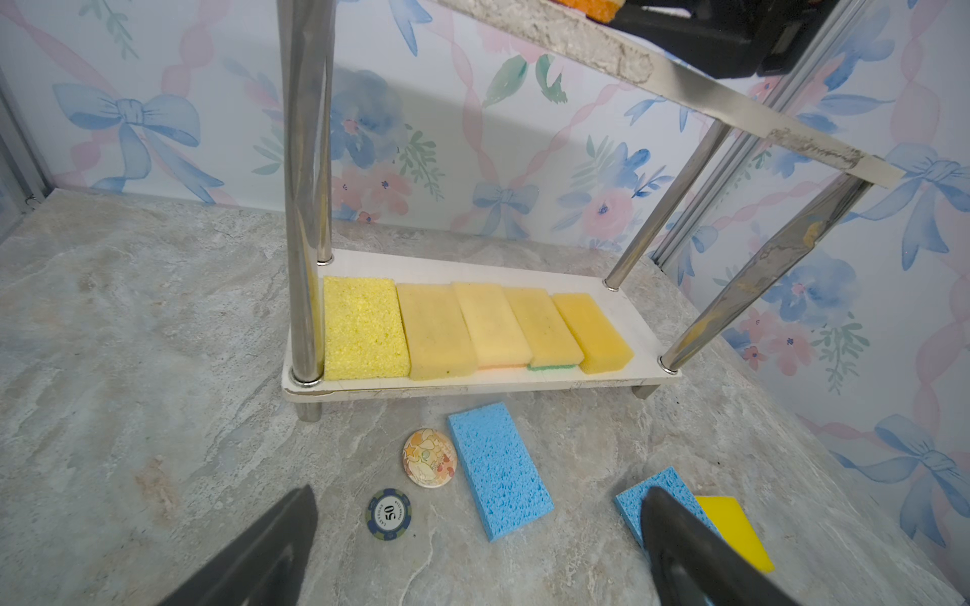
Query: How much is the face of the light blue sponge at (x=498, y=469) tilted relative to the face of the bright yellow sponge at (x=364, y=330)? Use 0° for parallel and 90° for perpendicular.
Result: 1 degree
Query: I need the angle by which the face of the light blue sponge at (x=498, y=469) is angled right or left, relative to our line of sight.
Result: Right by 22 degrees
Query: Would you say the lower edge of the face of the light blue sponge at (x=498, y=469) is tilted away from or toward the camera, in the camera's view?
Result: Toward the camera
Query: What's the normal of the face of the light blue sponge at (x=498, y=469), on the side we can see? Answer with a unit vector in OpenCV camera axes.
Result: x=0.32, y=-0.72, z=-0.62
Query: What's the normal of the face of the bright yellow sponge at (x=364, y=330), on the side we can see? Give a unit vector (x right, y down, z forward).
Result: x=0.31, y=-0.72, z=-0.62
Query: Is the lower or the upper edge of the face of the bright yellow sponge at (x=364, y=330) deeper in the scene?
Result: The upper edge
